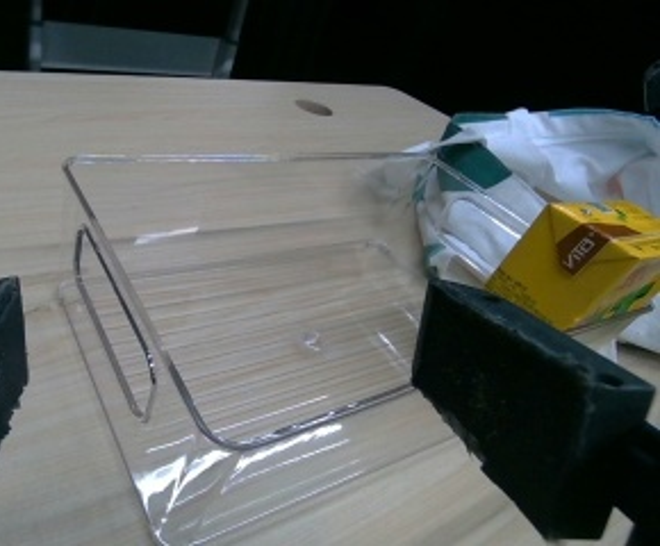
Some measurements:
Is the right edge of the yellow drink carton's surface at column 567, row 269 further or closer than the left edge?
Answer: Closer
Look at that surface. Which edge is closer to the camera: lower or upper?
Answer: The upper edge
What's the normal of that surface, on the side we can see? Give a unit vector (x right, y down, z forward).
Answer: [-0.64, 0.15, -0.76]
